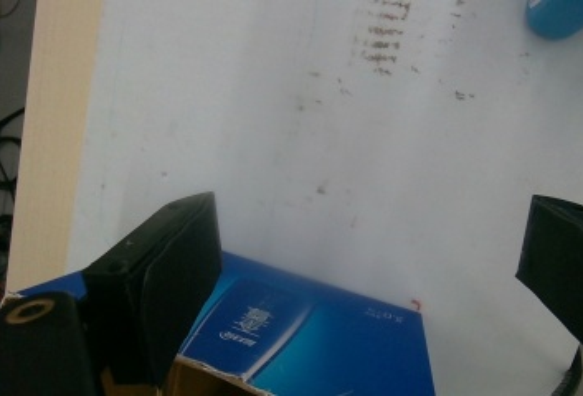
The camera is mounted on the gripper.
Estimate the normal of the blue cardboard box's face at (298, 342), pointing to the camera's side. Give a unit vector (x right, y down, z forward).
[0.25, -0.95, -0.19]

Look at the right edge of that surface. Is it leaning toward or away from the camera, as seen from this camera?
Away

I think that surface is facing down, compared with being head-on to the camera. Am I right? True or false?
False

